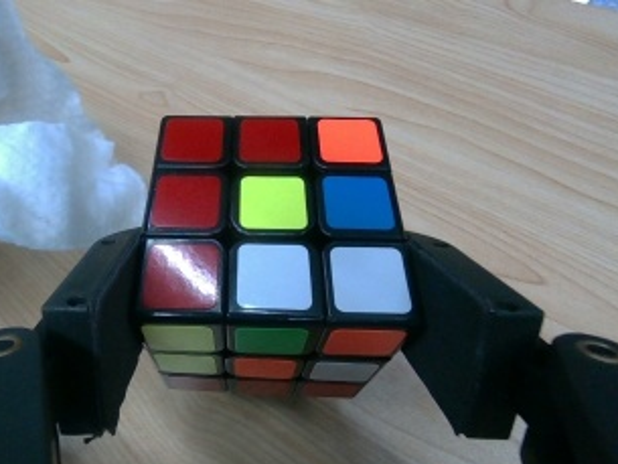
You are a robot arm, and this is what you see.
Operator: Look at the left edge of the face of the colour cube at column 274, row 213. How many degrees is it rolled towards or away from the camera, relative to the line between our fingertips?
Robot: Away from the camera by 3 deg.
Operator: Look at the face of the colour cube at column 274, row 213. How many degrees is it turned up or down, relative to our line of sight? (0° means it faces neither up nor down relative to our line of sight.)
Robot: Up by 34 deg.
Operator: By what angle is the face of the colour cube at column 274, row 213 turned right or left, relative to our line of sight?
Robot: Right by 4 deg.
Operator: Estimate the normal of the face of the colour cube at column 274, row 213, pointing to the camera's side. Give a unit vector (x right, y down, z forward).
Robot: [0.12, -0.53, -0.84]
